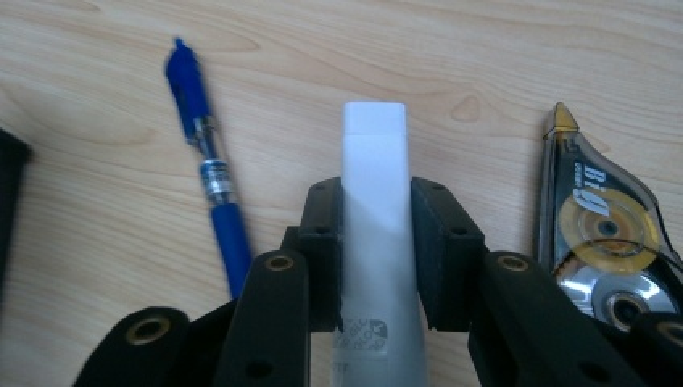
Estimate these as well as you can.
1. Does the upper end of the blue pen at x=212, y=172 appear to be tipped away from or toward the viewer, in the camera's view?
Away
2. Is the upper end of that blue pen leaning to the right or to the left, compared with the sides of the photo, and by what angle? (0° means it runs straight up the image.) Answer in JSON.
{"direction": "left", "degrees": 17}
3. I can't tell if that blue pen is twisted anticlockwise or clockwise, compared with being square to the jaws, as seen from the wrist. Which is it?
Anticlockwise
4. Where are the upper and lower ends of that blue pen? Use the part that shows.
x=173, y=39 and x=249, y=292
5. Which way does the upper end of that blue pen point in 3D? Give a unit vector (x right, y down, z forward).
x=-0.38, y=-0.85, z=0.36
